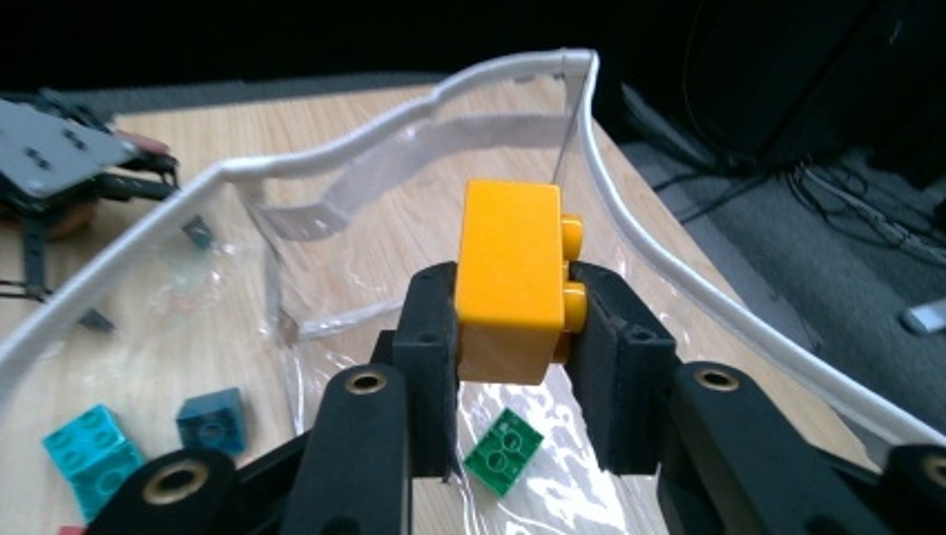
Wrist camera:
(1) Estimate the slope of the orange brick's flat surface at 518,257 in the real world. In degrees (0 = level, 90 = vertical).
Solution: 9°
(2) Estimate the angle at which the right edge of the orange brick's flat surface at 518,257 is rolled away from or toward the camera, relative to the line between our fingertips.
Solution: 0°
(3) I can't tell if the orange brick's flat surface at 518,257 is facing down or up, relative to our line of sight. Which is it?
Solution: up
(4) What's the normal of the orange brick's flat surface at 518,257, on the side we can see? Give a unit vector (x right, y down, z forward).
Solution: (0.00, -0.54, -0.84)
